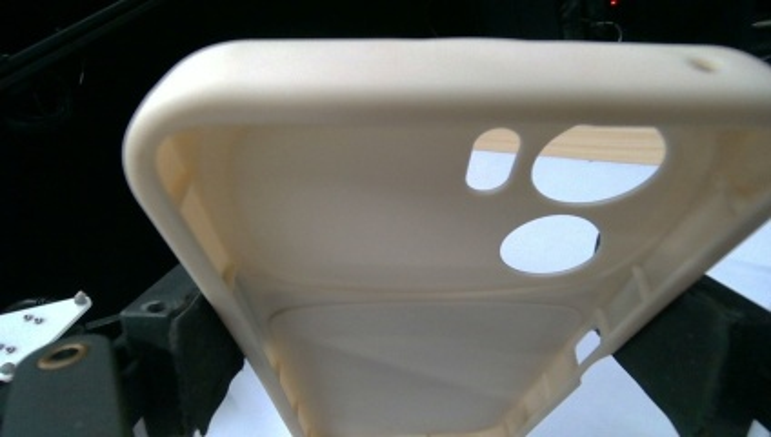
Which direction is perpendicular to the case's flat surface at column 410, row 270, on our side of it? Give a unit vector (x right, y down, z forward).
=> [0.01, 0.67, -0.74]
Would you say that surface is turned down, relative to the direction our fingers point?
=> Yes.
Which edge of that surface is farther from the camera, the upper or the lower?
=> The lower edge.
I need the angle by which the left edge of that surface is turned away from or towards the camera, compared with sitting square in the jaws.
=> 1 deg towards the camera.
